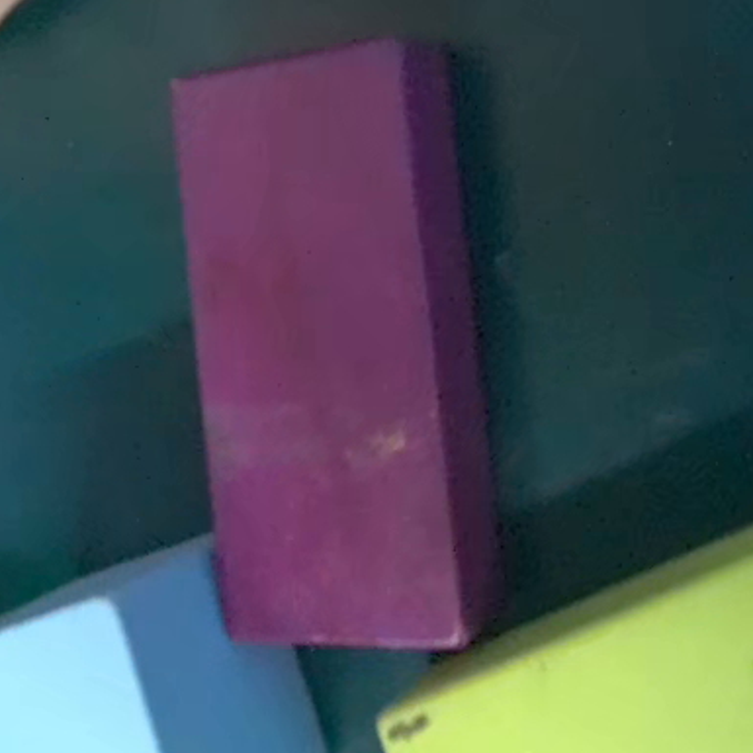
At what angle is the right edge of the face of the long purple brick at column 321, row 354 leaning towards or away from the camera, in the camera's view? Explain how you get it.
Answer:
Normal (right, down, forward): (-0.39, 0.11, -0.91)
Result: Towards by 26 degrees.
